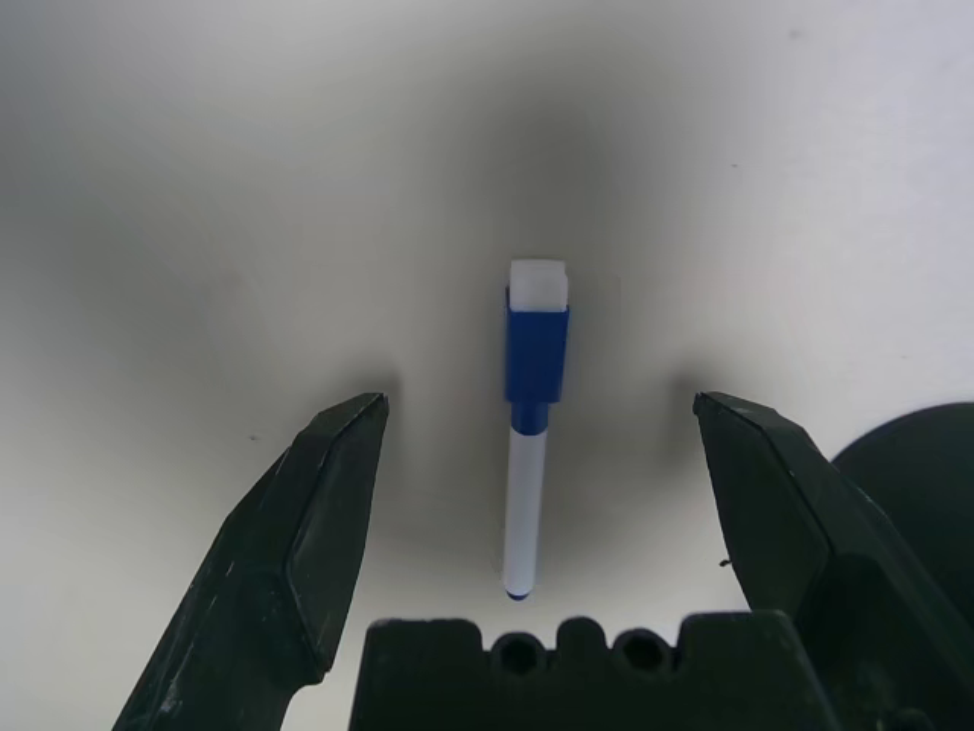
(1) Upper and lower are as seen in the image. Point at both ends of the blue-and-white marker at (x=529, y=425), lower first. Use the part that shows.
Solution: (x=517, y=599) and (x=539, y=260)
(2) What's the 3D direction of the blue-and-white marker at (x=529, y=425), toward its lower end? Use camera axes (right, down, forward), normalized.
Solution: x=0.00, y=0.77, z=0.63
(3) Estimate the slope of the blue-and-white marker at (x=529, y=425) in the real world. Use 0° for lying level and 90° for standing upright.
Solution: 3 degrees.
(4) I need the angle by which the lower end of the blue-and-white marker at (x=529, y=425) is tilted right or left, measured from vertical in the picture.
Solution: 4 degrees left.
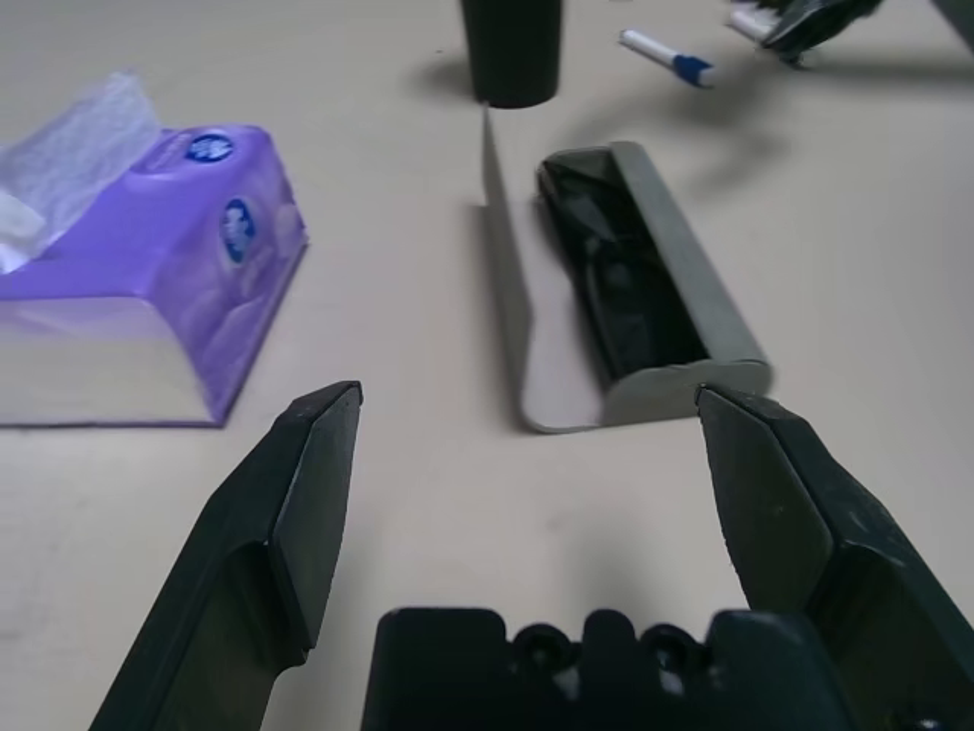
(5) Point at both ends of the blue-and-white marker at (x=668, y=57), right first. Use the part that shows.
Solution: (x=715, y=82) and (x=621, y=33)
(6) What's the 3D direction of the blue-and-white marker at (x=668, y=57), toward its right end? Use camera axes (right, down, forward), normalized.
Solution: x=0.35, y=0.64, z=-0.69
